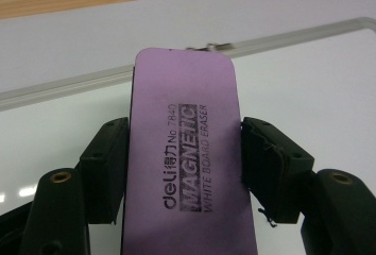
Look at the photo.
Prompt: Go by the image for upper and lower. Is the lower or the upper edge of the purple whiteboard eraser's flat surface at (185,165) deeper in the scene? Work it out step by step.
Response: Normal (right, down, forward): (0.20, -0.40, -0.90)
Result: Upper.

